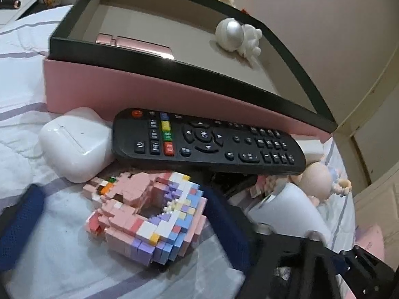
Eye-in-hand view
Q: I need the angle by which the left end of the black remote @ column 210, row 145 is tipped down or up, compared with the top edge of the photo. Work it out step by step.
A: Ends: left column 112, row 131; right column 306, row 158
Result: 8 degrees up
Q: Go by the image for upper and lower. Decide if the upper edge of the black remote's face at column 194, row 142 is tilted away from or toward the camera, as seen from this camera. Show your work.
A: Normal (right, down, forward): (0.36, -0.64, -0.68)
Result: away from the camera
